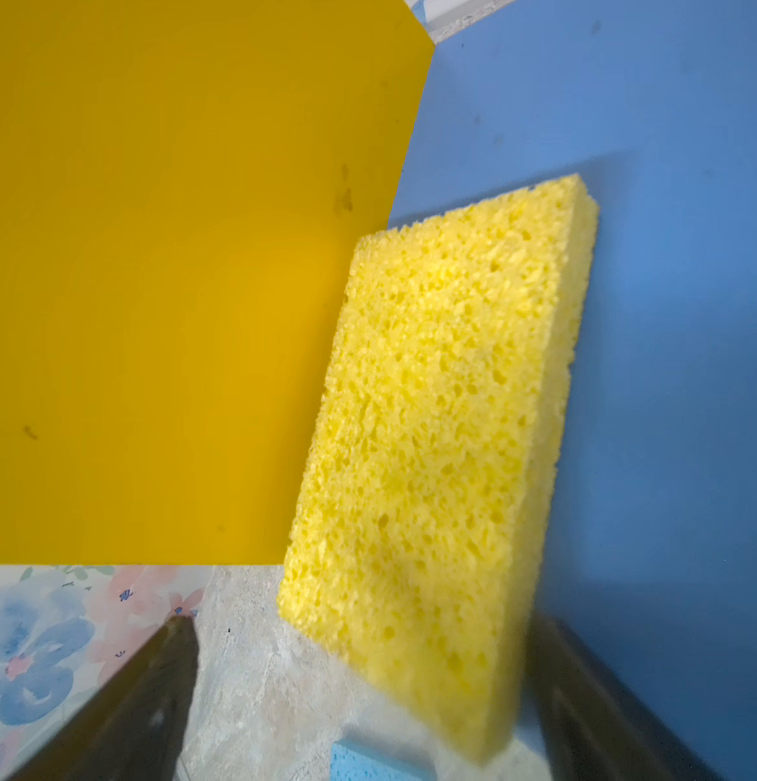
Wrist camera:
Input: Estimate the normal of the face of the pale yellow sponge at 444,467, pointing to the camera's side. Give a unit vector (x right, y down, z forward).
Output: x=-0.69, y=-0.24, z=-0.68
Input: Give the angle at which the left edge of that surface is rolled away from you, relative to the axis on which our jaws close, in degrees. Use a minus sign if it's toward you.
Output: 46
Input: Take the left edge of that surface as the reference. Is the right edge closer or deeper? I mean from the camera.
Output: Closer
